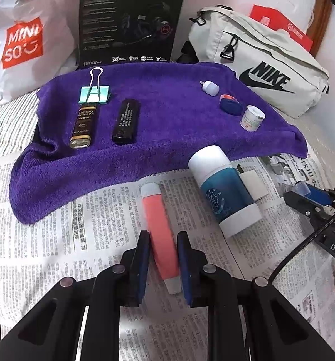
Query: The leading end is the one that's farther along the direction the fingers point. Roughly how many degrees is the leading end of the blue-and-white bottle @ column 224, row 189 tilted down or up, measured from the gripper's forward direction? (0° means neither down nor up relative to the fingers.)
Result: Up by 48 deg.
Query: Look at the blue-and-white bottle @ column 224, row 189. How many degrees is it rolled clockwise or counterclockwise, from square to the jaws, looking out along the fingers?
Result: Counterclockwise by 26 deg.
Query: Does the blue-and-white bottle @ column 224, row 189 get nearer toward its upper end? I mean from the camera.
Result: No.
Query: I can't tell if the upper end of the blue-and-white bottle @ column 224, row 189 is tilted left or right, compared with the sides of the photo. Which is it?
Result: Left.
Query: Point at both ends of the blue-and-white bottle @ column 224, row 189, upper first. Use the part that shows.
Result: column 200, row 149 and column 245, row 230
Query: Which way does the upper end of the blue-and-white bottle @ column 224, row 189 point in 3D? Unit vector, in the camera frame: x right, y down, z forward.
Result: (-0.36, -0.81, 0.47)
